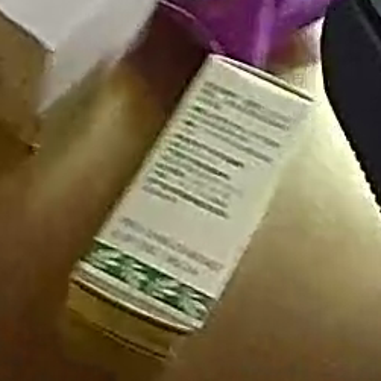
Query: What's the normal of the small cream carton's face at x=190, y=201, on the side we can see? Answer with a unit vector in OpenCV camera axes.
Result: (0.19, -0.41, -0.89)
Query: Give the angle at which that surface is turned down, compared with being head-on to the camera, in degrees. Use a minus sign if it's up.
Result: -24
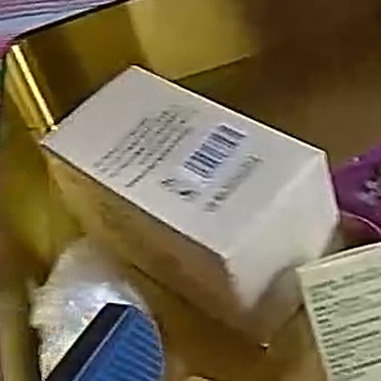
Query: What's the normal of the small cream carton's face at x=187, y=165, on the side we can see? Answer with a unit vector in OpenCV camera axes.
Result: (-0.28, -0.65, -0.71)
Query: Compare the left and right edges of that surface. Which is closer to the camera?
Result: Right
